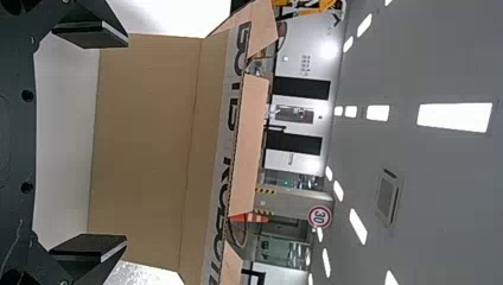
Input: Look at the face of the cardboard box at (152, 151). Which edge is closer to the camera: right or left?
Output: right
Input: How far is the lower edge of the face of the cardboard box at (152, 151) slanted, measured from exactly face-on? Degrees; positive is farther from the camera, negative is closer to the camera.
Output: 7
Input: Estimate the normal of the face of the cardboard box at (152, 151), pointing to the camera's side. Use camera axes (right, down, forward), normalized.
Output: (-0.09, 0.08, -0.99)
